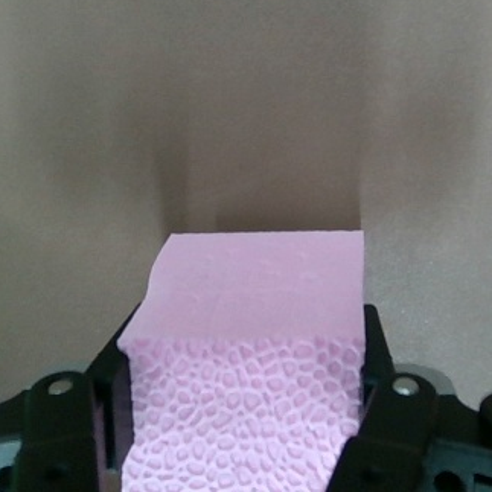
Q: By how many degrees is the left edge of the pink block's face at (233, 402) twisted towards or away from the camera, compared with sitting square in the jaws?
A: away from the camera by 4 deg
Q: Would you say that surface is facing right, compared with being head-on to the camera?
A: no
